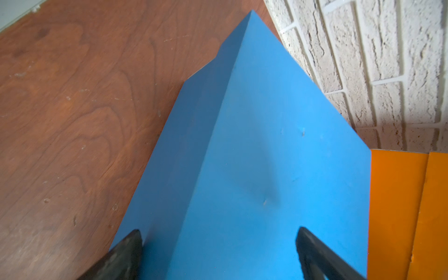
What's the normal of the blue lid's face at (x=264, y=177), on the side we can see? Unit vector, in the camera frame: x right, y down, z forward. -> x=0.52, y=-0.08, z=-0.85
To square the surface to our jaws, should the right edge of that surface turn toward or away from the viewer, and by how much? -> turn it toward the viewer by 30 degrees
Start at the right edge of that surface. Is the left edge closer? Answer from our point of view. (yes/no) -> yes
